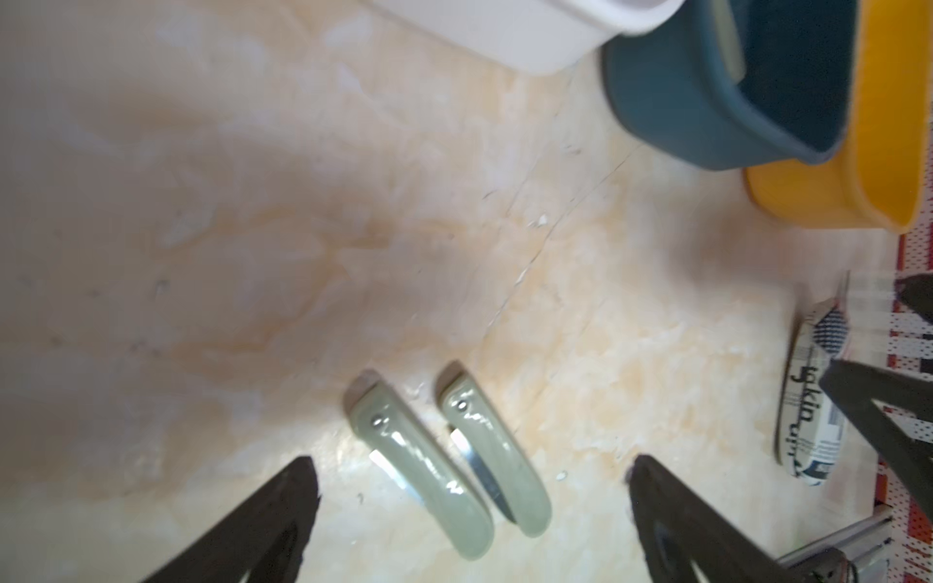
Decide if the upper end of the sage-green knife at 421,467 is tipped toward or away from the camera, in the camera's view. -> Toward the camera.
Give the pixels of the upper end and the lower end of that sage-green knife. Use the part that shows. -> 361,397 and 490,546
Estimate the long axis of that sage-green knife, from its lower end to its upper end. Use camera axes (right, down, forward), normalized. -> [-0.56, -0.78, -0.27]
